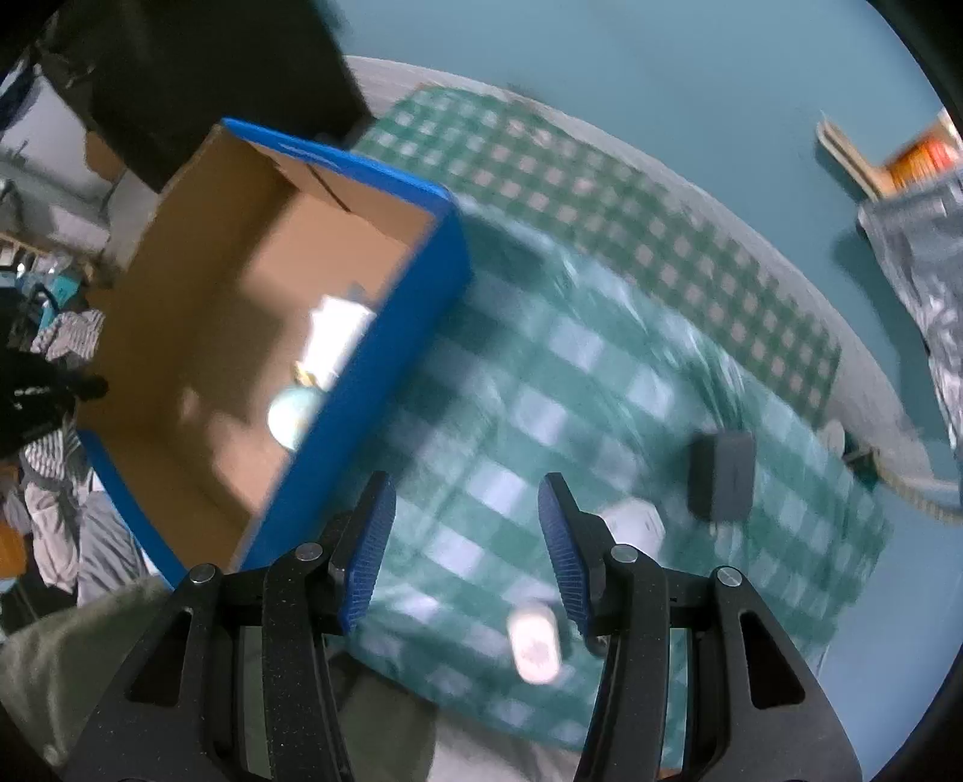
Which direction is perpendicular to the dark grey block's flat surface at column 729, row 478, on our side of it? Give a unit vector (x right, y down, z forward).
[-0.08, -0.06, -0.99]
